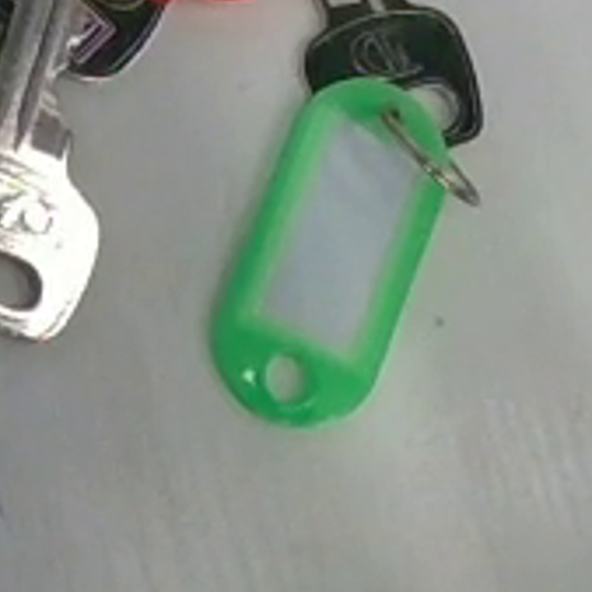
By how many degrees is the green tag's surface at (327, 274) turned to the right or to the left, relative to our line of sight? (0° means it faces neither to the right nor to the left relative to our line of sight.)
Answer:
22 degrees right
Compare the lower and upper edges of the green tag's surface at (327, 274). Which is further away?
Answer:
upper
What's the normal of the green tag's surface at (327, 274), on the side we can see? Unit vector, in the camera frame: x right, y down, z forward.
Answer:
x=0.36, y=-0.13, z=-0.92
